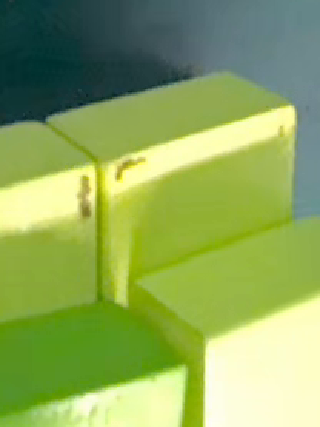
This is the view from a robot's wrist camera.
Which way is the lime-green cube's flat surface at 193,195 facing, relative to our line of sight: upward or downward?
Downward.
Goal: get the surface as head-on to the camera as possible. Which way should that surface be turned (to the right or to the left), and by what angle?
Turn it 38 degrees to the left.
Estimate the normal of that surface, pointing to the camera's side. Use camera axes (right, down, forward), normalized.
x=0.58, y=0.25, z=-0.78
